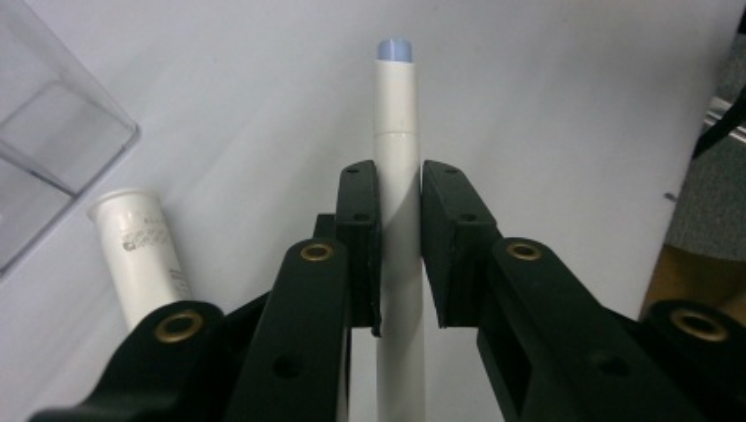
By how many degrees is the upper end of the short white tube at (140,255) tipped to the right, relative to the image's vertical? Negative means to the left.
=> -17
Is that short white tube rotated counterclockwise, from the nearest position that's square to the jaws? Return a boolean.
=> true
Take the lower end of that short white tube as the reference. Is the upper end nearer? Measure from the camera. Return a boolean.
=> false
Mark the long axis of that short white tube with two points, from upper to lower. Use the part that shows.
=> (121,190) and (159,319)
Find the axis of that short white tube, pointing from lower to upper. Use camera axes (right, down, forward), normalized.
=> x=-0.42, y=-0.88, z=0.23
